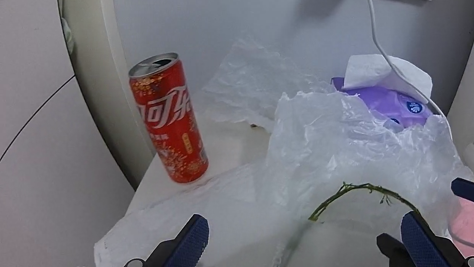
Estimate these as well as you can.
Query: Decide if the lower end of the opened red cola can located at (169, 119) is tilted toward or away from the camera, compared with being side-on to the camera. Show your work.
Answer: Ends: lower (193, 181); upper (152, 56)
Axis, upper to lower (right, down, forward): x=0.14, y=0.80, z=0.59
Result: away
